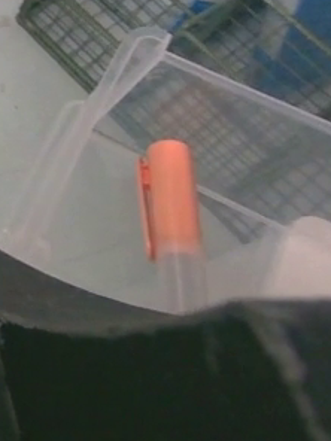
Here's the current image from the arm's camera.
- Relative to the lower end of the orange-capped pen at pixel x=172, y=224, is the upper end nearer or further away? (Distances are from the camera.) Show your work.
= Ends: upper x=162, y=140; lower x=184, y=312
Axis, lower to upper (right, down, forward): [-0.06, -0.92, 0.39]
Result: further away
